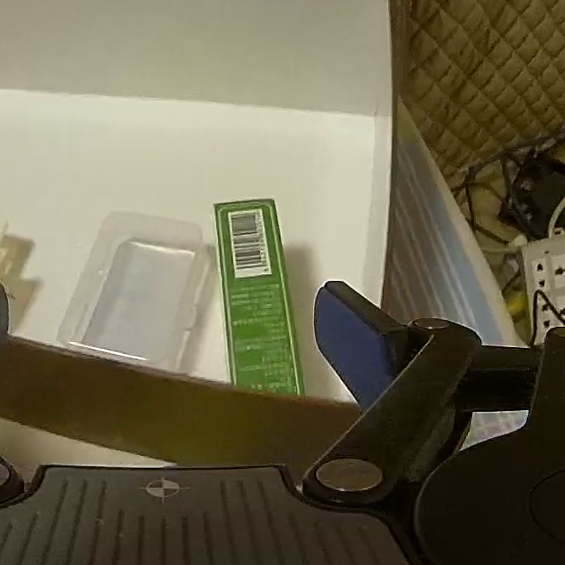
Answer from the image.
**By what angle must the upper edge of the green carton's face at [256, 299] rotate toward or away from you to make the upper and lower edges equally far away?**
turn it 29° toward me

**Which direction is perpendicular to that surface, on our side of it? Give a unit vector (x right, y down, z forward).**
x=-0.02, y=-0.50, z=-0.86

